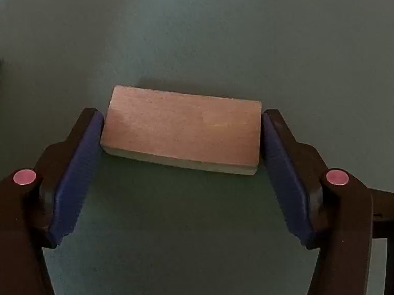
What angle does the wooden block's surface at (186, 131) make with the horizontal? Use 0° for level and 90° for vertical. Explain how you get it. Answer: Normal (right, down, forward): x=-0.03, y=-0.24, z=-0.97
Up: x=-0.02, y=-0.33, z=-0.94
Result: 5°.
